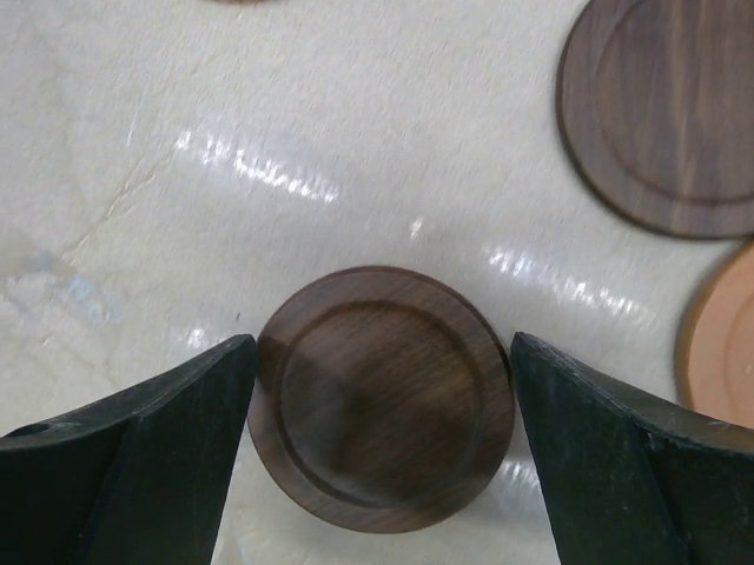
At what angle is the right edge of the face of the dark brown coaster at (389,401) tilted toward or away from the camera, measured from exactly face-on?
toward by 5°
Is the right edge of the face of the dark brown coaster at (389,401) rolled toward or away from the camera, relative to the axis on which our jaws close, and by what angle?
toward by 5°
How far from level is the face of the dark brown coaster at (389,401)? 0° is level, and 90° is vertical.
1°
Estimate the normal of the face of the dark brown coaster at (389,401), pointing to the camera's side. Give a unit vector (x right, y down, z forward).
[-0.12, 0.04, -0.99]
